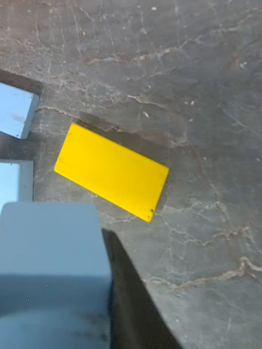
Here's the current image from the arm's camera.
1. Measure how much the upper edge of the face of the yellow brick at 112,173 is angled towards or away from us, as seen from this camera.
towards us by 4 deg
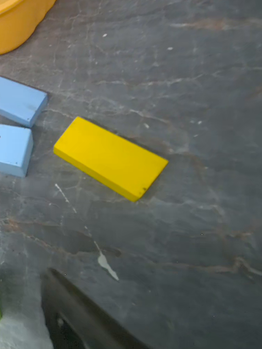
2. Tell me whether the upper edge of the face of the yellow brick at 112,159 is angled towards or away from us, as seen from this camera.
away from us
